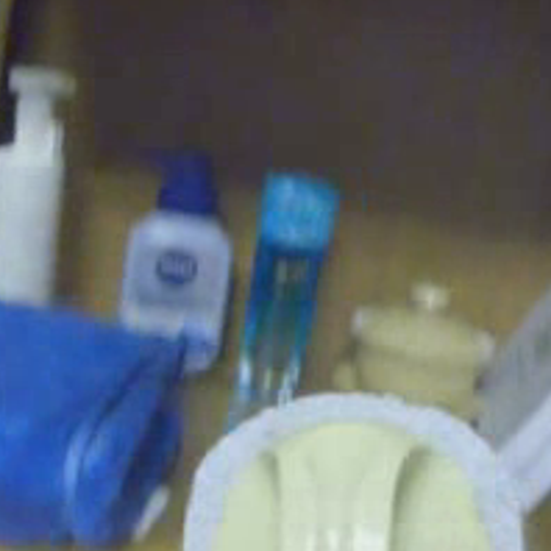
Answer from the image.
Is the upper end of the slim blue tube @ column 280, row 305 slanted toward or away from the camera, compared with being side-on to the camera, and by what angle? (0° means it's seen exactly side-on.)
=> 24 degrees toward
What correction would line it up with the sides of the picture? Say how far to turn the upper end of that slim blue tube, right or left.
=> turn it 12 degrees left
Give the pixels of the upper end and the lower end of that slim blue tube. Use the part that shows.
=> column 309, row 175 and column 253, row 436
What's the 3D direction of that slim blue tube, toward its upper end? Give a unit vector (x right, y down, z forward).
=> x=0.17, y=-0.92, z=-0.35
